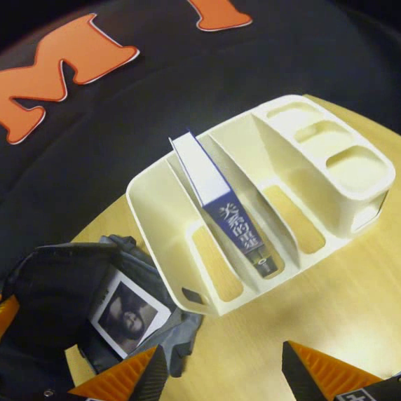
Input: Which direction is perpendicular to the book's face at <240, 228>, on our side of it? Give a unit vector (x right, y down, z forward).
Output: [0.28, 0.61, -0.74]
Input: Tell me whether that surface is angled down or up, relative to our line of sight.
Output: down
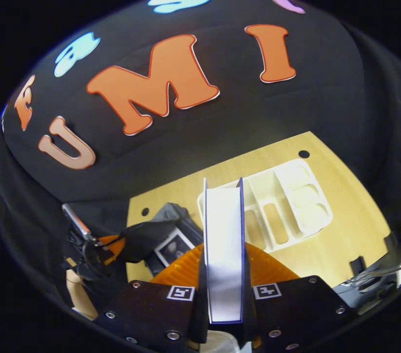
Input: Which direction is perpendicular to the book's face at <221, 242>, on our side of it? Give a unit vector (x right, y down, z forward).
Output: [-0.09, -0.36, -0.93]
